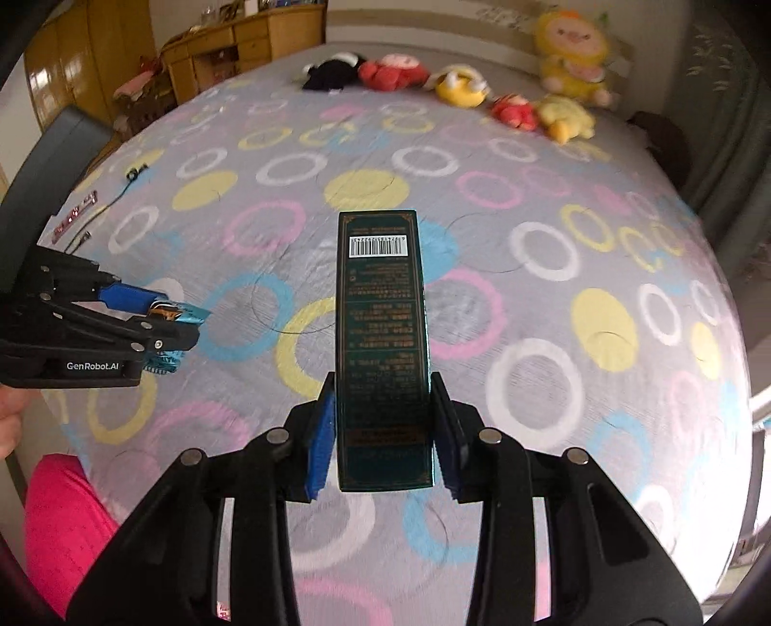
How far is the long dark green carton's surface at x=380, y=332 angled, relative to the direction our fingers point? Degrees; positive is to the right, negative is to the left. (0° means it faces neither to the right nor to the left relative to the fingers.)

-3

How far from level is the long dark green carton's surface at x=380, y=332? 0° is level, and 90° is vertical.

15°.

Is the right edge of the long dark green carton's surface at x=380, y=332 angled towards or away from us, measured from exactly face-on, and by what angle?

Towards by 4°.

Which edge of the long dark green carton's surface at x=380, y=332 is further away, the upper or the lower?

Upper.

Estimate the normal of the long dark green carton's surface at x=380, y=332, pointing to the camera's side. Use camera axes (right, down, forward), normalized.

[-0.05, -0.30, -0.95]

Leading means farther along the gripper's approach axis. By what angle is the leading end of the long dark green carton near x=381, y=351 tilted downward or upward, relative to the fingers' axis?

Up by 56°.

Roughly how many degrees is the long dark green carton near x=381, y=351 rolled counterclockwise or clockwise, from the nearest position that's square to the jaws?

CCW by 1°.

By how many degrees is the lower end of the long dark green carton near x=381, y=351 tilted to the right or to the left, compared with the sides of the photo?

Right by 1°.

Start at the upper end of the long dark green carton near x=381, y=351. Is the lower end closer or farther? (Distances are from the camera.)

Closer.

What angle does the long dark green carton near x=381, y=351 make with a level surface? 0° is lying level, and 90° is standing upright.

13°.

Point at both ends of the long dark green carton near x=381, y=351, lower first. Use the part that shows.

x=383, y=492 and x=380, y=209

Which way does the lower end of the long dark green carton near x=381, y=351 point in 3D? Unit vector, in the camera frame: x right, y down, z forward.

[0.02, 0.95, -0.31]

